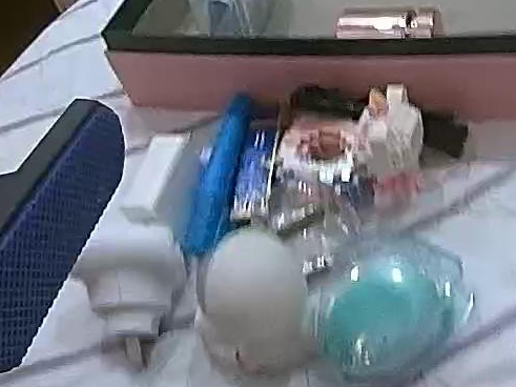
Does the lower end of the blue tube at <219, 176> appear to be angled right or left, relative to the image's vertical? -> Left
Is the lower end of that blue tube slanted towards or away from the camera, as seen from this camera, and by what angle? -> 32 degrees towards
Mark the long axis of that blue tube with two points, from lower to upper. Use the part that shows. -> <196, 257> and <244, 94>
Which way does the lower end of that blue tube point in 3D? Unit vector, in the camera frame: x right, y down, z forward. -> [-0.21, 0.83, -0.52]
